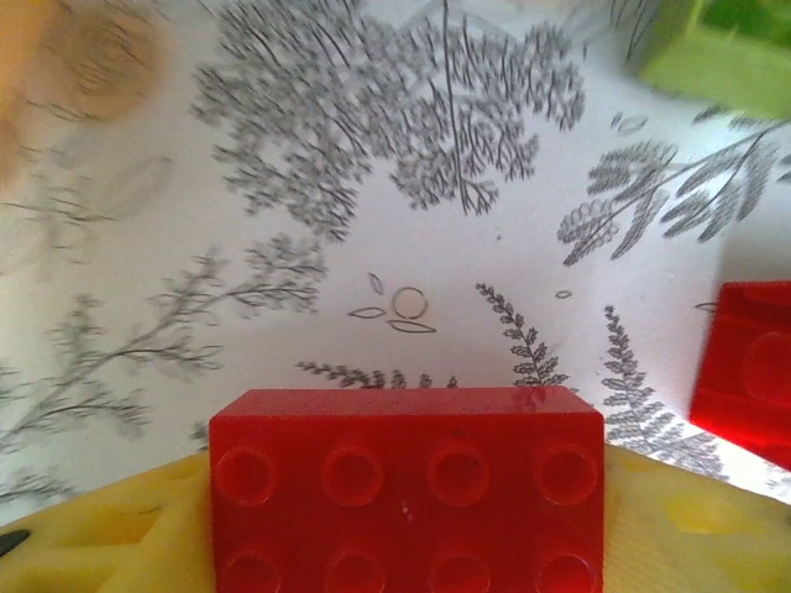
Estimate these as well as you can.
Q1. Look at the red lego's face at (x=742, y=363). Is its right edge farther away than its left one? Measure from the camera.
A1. no

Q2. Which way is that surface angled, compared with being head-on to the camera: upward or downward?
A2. up

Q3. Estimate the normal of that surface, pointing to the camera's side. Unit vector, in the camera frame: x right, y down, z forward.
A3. x=-0.97, y=-0.22, z=0.06

